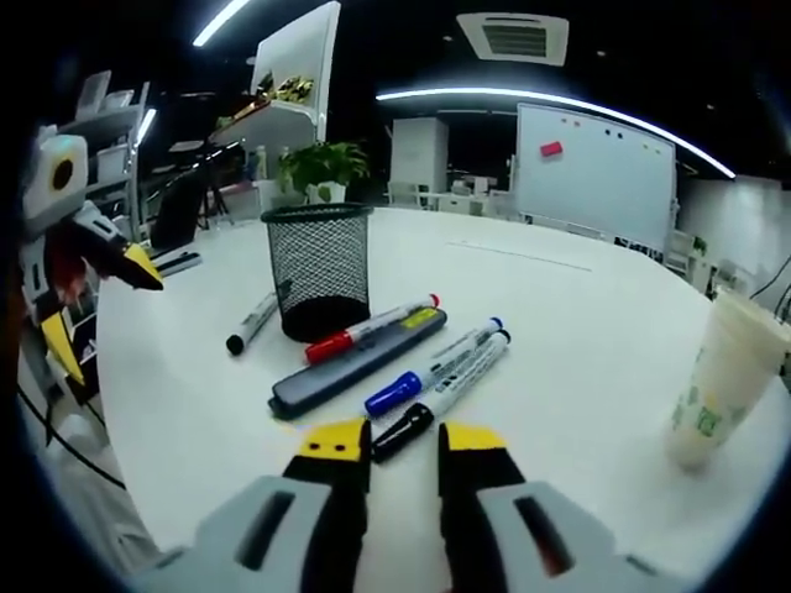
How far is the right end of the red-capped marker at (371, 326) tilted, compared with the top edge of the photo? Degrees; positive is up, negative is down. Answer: 25
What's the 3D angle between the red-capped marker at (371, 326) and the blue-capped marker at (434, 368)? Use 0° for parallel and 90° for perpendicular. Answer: 1 degree
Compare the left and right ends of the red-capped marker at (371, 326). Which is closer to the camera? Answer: Left
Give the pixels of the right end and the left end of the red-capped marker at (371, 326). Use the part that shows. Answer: (437, 295) and (306, 357)
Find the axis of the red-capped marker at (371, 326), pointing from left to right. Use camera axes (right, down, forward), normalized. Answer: [0.73, -0.31, 0.61]
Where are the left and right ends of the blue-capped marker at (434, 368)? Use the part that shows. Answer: (367, 412) and (499, 319)
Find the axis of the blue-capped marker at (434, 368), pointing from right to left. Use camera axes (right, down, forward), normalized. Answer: [-0.75, 0.30, -0.59]
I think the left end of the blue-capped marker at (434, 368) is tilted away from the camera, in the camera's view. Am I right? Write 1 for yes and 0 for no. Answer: 0
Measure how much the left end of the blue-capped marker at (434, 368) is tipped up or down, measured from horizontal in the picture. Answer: Down by 35 degrees
